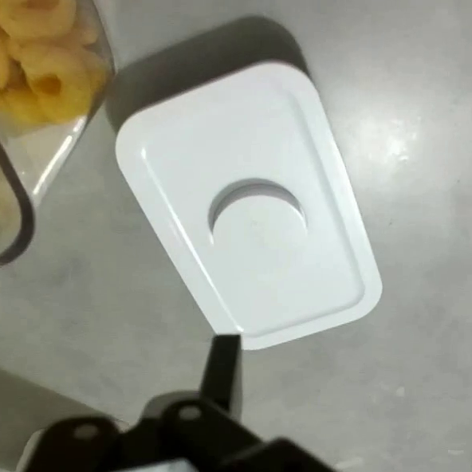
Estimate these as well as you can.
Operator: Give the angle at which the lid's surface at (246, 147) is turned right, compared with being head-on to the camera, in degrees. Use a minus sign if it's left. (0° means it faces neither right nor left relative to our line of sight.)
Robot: -4
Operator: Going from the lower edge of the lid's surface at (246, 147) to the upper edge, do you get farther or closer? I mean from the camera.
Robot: closer
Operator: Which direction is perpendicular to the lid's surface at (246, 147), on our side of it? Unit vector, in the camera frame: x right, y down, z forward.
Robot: [-0.07, 0.48, -0.87]
